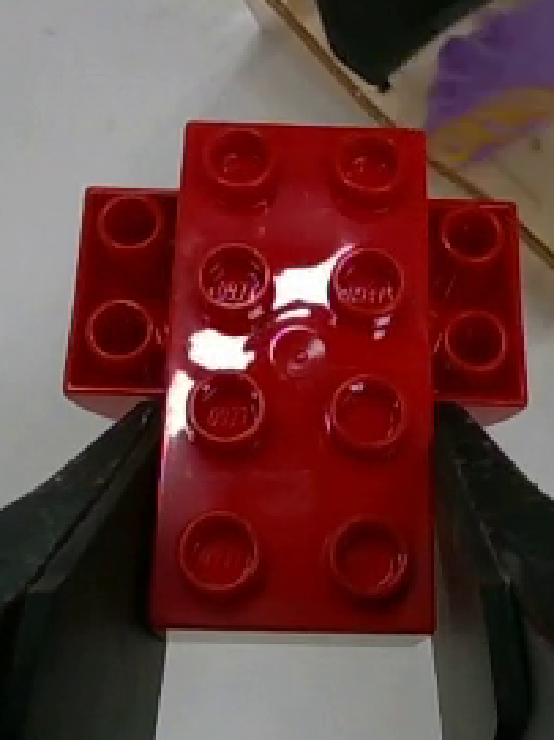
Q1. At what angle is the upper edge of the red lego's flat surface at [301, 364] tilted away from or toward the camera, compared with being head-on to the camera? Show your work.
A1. Normal (right, down, forward): x=-0.05, y=-0.35, z=-0.94
Result: 21° away

